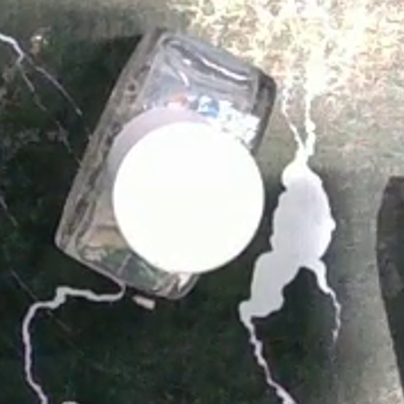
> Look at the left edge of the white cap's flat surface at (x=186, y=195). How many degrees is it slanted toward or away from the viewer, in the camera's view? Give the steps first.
Normal (right, down, forward): (0.11, 0.15, -0.98)
Result: 6 degrees toward
